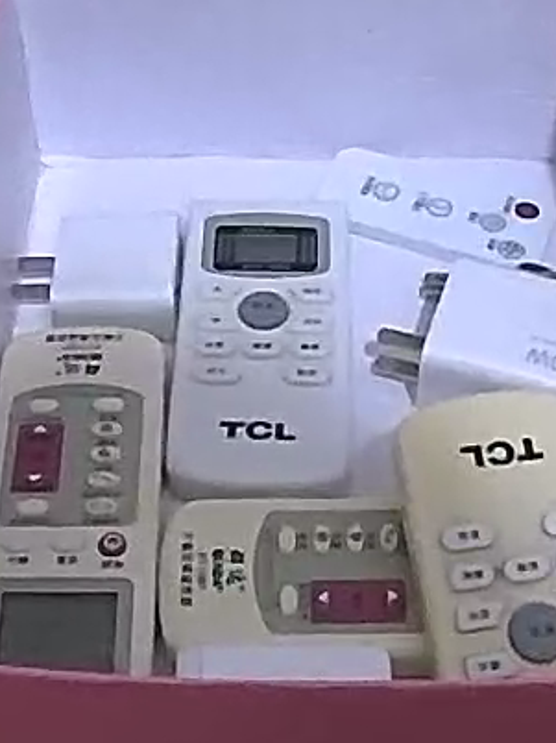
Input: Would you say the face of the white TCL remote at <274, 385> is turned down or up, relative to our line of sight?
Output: Up
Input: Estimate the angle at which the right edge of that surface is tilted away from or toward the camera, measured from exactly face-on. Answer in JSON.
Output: {"direction": "none", "degrees": 0}
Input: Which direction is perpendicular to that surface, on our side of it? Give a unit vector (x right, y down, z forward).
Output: x=0.00, y=-0.66, z=-0.75
